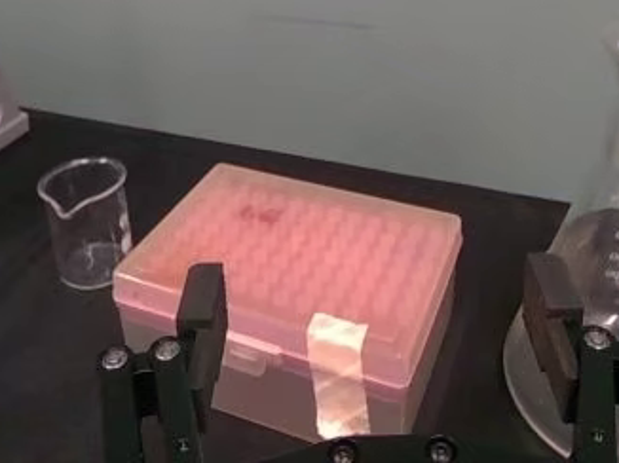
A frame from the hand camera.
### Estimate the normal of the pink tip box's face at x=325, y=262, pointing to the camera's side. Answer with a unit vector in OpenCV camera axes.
(-0.02, -0.78, -0.62)

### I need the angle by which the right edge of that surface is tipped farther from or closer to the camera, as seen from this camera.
closer by 1 deg

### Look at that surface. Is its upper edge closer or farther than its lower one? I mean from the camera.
farther

